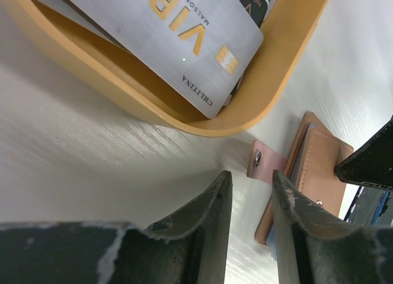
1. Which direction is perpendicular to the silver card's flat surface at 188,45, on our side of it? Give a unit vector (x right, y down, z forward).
[0.49, 0.12, -0.86]
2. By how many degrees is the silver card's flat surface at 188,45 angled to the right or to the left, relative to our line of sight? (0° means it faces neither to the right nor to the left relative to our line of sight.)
28° right
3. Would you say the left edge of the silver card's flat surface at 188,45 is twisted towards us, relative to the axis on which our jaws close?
yes
